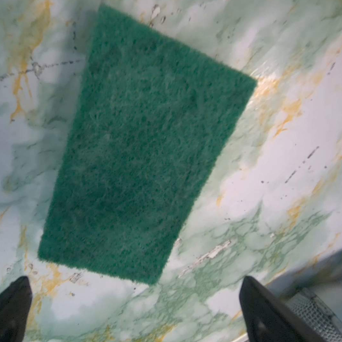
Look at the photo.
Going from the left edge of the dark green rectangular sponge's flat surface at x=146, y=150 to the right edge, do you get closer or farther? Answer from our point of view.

farther

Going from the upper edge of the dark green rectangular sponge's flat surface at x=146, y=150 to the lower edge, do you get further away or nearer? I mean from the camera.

further away

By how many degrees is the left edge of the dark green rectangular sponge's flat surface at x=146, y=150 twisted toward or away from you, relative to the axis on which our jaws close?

toward by 4°

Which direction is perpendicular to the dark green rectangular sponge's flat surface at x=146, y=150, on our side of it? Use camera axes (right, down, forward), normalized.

x=0.24, y=0.42, z=-0.88

